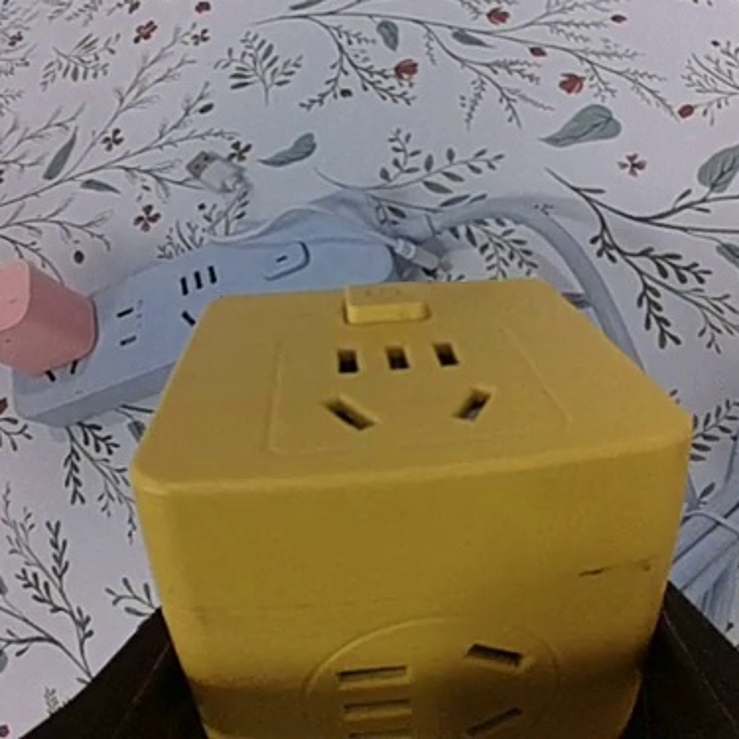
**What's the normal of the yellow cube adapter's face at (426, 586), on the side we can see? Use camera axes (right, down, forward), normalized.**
x=0.07, y=0.38, z=-0.92

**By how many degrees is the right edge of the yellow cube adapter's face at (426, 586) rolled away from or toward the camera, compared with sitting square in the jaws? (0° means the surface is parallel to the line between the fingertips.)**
7° away.

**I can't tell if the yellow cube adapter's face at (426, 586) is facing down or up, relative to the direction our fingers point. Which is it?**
Up.

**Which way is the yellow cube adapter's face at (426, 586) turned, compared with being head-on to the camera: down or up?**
Down.

